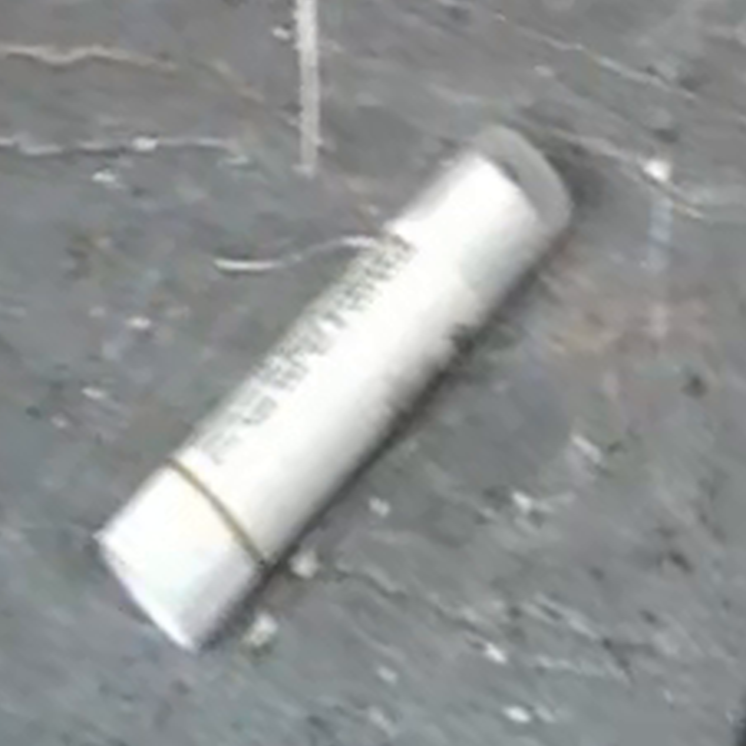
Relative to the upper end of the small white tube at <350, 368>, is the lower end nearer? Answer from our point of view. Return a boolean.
true
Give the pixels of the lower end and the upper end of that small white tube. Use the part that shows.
<138, 607> and <541, 153>
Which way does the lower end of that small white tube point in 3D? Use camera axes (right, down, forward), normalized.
x=-0.69, y=0.70, z=-0.21
